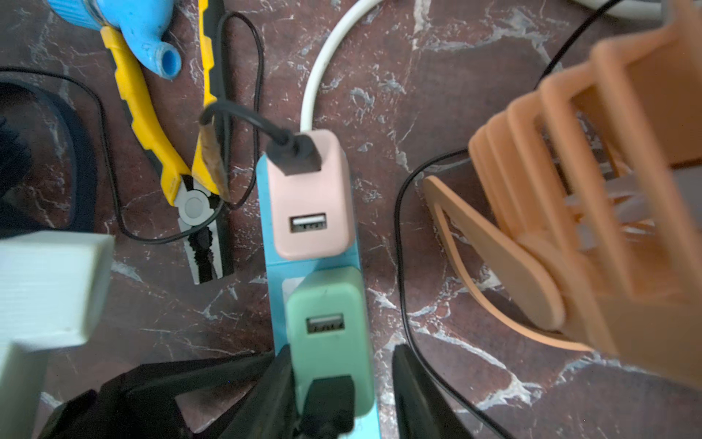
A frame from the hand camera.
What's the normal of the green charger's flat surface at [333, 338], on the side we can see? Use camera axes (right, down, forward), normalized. x=0.01, y=-0.07, z=-1.00
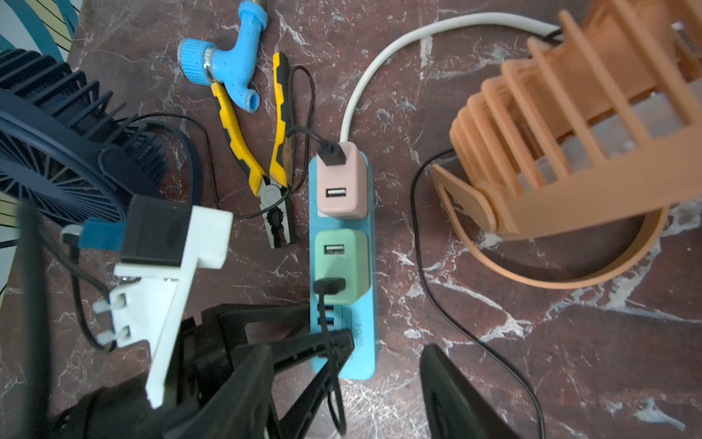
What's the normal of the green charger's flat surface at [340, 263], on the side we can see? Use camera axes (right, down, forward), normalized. x=-0.19, y=-0.05, z=-0.98
